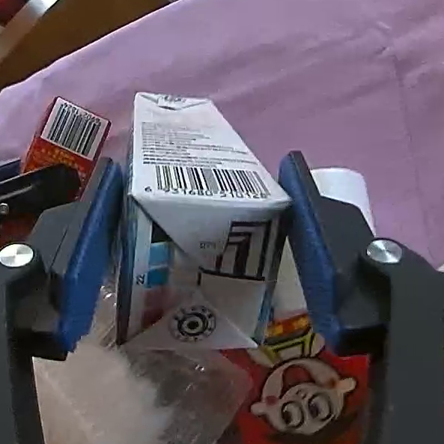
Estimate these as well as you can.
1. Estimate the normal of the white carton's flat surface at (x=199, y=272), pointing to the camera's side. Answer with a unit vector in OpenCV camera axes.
(0.17, 0.41, -0.90)
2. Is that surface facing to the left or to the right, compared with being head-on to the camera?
Right
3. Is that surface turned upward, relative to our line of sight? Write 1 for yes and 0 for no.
0
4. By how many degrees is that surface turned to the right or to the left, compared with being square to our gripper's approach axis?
Right by 8 degrees
